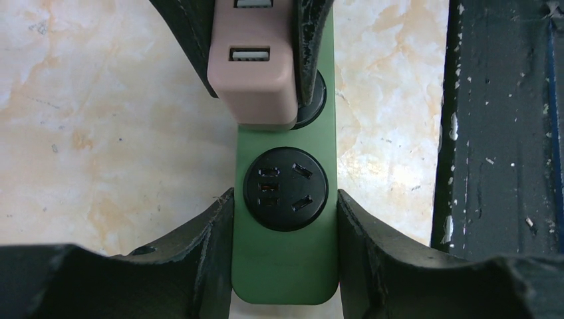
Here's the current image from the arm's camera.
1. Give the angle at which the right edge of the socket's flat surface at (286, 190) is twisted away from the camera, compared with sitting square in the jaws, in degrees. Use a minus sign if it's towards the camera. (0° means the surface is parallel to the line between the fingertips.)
-1
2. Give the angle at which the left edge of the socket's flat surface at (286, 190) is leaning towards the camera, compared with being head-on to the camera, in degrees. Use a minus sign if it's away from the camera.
-1
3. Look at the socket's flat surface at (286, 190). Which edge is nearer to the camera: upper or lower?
The lower edge
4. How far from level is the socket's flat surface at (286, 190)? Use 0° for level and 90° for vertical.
4°
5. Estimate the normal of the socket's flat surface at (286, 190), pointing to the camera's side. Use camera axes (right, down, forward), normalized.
[-0.03, -0.26, -0.97]
